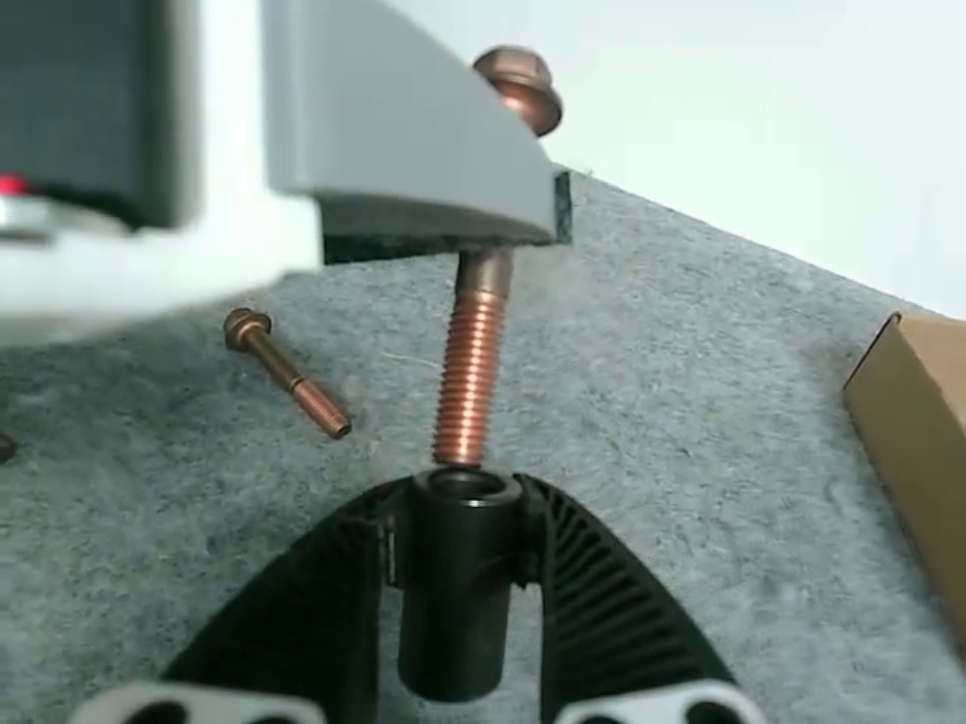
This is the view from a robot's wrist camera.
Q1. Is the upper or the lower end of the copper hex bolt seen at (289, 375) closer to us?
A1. lower

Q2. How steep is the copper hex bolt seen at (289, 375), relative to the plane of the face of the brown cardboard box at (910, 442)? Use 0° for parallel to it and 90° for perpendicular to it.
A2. 48 deg

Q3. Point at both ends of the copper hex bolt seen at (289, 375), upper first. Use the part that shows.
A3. (230, 312) and (346, 435)

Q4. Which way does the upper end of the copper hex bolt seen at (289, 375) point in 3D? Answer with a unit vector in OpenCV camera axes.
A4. (-0.68, -0.59, 0.44)

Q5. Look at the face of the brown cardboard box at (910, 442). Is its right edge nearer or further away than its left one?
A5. nearer

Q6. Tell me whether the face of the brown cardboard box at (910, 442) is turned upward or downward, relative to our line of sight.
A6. up

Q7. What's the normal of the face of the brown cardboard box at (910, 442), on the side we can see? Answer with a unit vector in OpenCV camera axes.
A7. (-0.99, -0.15, -0.03)

